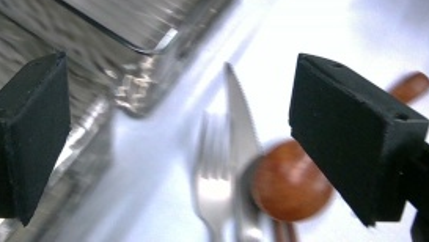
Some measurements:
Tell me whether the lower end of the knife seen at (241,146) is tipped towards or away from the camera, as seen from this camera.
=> towards
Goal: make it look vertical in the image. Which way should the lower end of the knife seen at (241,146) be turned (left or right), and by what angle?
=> turn it left by 4 degrees
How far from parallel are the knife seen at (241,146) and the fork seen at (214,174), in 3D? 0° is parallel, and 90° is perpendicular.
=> 2 degrees
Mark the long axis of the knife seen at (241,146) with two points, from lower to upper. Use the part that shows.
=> (247,241) and (234,63)
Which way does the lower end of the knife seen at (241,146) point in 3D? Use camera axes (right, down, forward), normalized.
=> (0.01, 0.90, -0.44)
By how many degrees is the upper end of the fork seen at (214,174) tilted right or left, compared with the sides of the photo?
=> 0 degrees
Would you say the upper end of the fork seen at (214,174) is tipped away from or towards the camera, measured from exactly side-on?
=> away
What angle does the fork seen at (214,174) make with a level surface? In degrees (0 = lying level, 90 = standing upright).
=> 2 degrees
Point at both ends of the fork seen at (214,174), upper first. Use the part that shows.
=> (214,115) and (213,240)
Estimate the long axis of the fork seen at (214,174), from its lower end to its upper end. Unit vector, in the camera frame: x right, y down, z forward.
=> (0.02, -0.89, 0.45)
